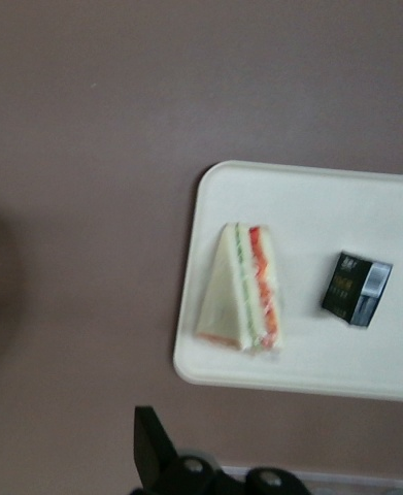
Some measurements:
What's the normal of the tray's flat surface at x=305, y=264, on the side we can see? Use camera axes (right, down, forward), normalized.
(0.27, 0.19, -0.94)
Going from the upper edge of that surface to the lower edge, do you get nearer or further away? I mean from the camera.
further away
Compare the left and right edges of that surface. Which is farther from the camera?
the right edge
